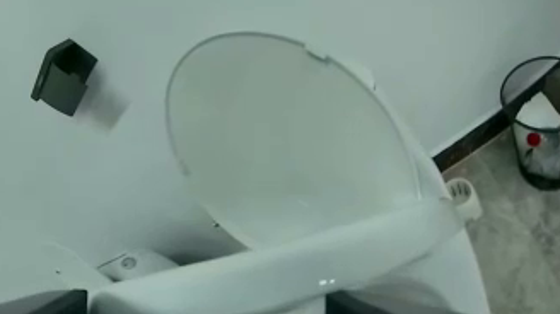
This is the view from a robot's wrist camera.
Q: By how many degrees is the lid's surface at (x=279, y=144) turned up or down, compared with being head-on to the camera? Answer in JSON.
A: {"direction": "down", "degrees": 26}
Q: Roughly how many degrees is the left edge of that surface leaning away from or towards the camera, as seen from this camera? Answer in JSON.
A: {"direction": "away", "degrees": 6}
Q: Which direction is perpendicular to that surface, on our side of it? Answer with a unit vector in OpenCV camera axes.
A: x=-0.09, y=0.48, z=-0.87
